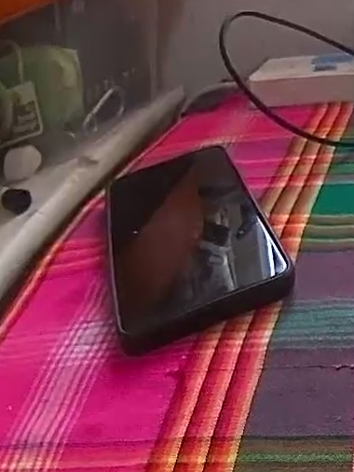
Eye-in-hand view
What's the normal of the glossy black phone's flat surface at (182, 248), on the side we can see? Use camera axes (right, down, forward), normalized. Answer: [-0.23, -0.85, -0.48]
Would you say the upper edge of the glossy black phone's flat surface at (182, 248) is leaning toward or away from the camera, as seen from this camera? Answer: away
